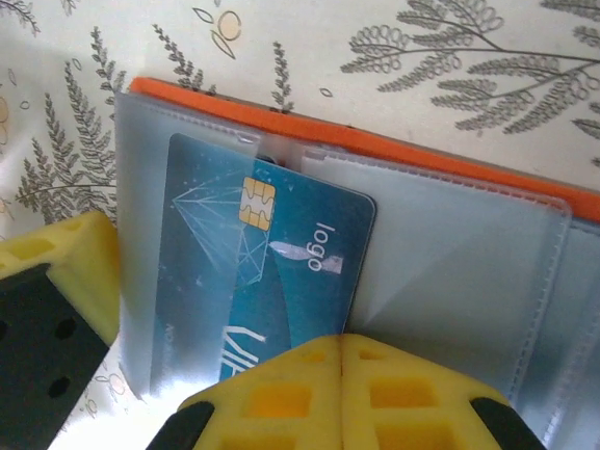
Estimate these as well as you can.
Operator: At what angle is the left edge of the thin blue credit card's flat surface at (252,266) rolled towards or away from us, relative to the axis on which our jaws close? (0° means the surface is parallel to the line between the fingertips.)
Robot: away by 27 degrees
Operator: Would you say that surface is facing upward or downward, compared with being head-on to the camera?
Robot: down
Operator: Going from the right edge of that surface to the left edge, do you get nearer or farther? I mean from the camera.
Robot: farther
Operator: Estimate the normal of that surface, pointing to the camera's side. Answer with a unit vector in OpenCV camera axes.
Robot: (-0.53, 0.22, -0.82)
